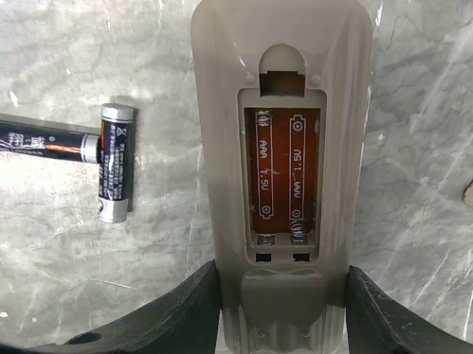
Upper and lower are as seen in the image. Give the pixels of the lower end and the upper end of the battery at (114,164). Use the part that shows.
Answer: (111,223) and (117,104)
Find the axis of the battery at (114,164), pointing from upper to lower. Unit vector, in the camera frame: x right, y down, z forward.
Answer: x=-0.18, y=0.94, z=0.29
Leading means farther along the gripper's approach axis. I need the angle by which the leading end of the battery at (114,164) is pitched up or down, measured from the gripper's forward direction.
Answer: Up by 63 deg
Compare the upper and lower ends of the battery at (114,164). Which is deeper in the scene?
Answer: Lower
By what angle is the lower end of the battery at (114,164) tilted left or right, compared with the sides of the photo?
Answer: Left by 3 deg
